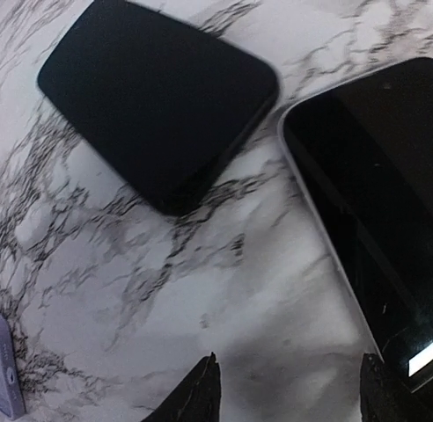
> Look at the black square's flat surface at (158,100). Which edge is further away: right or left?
left
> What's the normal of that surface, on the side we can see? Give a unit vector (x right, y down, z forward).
x=-0.35, y=-0.09, z=-0.93
